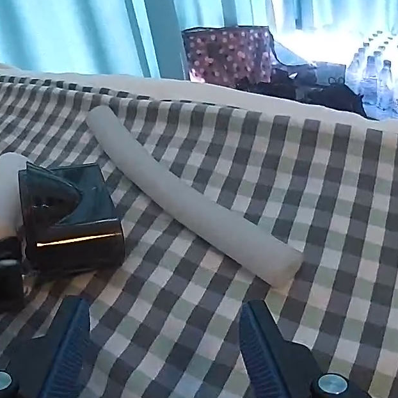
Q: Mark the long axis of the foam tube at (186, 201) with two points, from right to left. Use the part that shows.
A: (290, 281) and (81, 121)
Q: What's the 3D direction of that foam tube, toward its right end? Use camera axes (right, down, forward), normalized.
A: [0.66, 0.49, -0.57]
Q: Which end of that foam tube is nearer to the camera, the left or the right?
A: the right end
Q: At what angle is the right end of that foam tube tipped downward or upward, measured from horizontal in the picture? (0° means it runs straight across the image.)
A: downward by 38 degrees
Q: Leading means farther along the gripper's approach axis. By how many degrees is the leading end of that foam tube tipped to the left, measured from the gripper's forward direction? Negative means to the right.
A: 40
